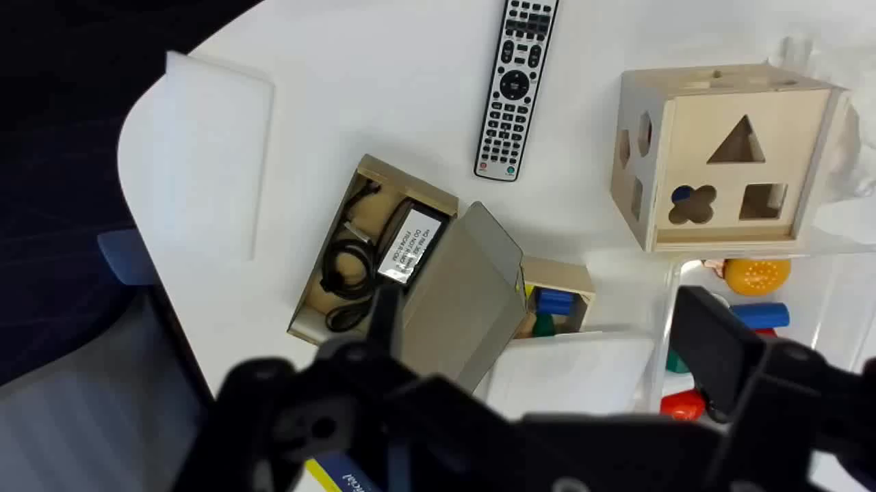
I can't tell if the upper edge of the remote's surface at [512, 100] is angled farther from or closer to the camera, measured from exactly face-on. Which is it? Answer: closer
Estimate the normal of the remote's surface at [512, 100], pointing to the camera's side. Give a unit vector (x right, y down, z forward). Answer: [-0.08, 0.46, -0.88]
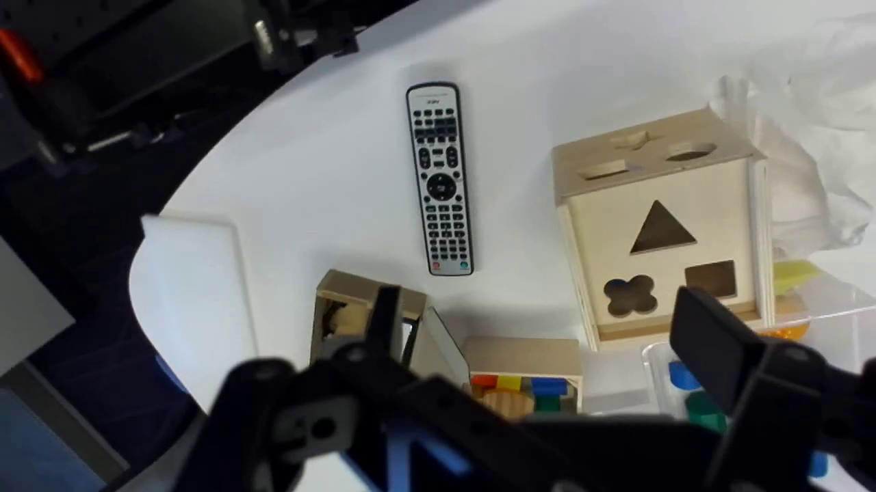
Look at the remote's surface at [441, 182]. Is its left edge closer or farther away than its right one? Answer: farther away
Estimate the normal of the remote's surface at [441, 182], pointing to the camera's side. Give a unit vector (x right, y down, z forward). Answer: [-0.17, 0.46, -0.87]
